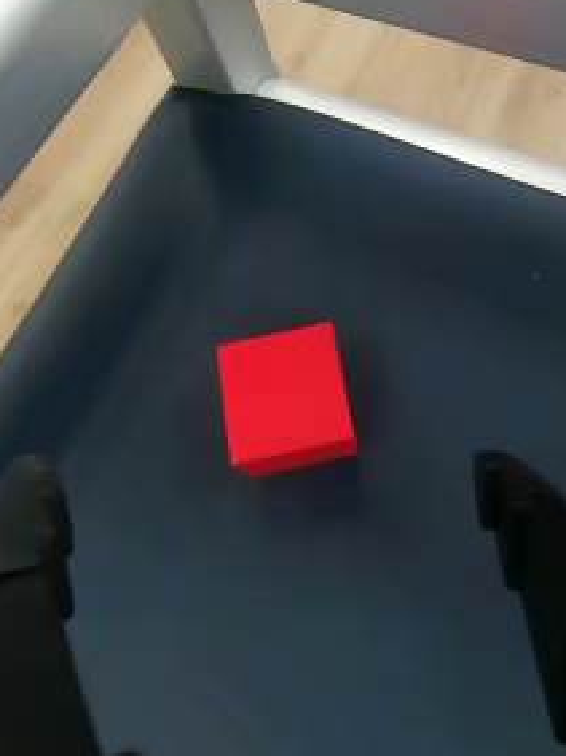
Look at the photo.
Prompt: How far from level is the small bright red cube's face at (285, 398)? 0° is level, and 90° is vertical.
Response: 1 degree

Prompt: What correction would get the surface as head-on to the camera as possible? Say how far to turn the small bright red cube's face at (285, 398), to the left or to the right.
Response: turn it right by 11 degrees

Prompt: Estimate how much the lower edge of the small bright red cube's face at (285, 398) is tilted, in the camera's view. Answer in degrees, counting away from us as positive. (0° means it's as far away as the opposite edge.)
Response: -12

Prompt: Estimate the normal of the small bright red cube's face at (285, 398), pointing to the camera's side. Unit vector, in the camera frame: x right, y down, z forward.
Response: x=-0.19, y=-0.22, z=-0.96

